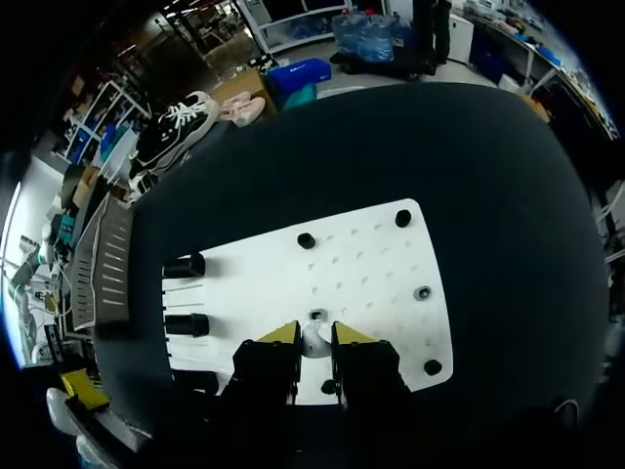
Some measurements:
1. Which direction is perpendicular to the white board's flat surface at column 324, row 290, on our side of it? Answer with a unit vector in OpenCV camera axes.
(-0.26, -0.31, -0.91)
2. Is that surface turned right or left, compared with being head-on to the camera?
Left
